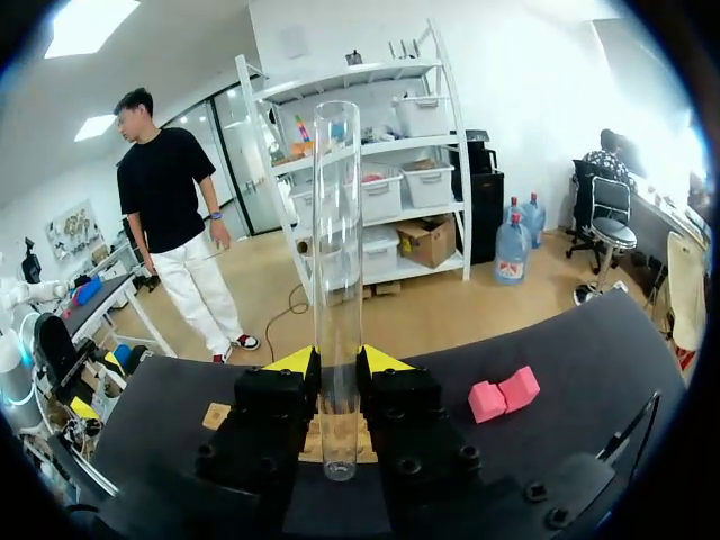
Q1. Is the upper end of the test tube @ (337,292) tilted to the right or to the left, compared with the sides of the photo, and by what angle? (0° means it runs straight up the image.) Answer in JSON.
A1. {"direction": "none", "degrees": 0}

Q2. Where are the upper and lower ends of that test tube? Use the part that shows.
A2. (338,101) and (341,481)

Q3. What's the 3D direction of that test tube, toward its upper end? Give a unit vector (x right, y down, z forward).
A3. x=0.00, y=-1.00, z=-0.06

